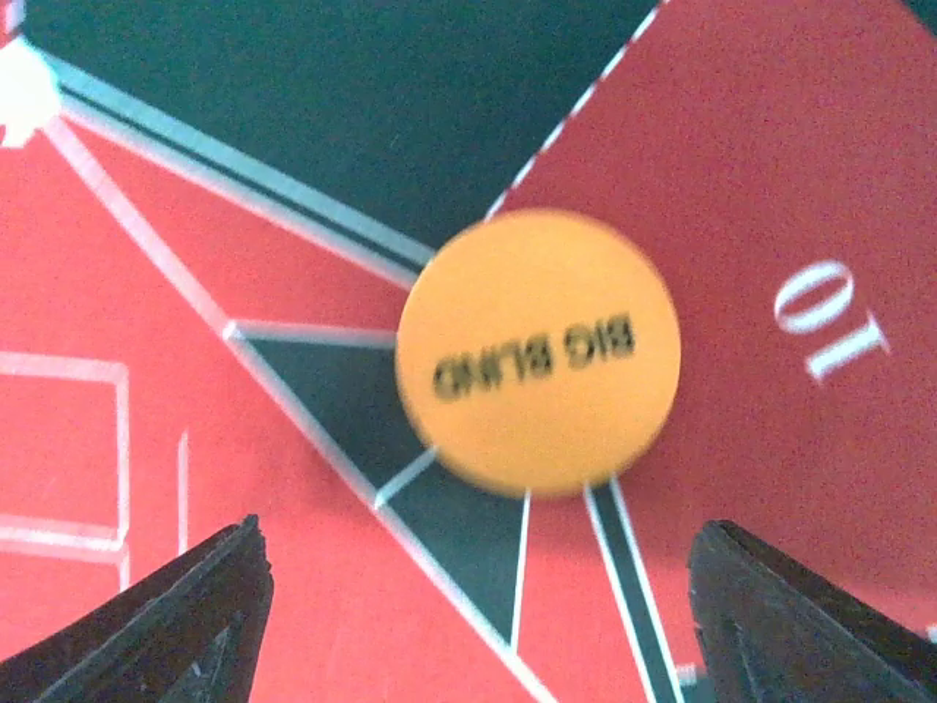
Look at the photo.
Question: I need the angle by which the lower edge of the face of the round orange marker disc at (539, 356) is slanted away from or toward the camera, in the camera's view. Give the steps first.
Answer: Normal (right, down, forward): [-0.10, 0.10, -0.99]
Result: Away by 7 degrees.

